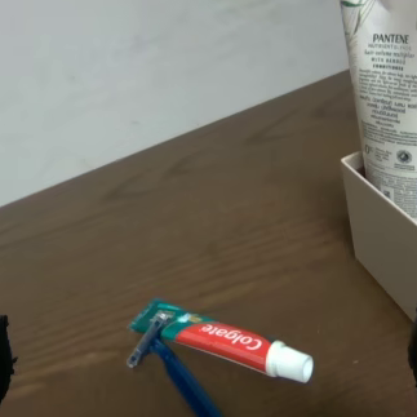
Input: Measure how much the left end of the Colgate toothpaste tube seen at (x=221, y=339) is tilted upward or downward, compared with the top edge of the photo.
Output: Up by 20°.
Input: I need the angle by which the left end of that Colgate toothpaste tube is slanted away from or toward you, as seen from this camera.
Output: Away by 36°.
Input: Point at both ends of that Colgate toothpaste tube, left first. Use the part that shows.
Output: (x=137, y=308) and (x=311, y=373)
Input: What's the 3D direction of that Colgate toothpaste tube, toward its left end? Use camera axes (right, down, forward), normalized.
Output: x=-0.76, y=-0.09, z=0.64
